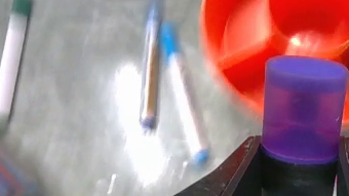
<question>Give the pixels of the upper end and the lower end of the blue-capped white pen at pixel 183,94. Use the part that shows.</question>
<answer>164,22 and 203,164</answer>
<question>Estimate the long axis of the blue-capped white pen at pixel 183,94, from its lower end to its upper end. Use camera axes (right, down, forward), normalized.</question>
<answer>(-0.24, -0.95, 0.20)</answer>
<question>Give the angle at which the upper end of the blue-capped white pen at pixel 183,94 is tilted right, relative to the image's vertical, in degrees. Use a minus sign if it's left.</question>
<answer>-15</answer>
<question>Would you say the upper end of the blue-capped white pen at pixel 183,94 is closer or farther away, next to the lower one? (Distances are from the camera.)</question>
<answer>Farther away.</answer>
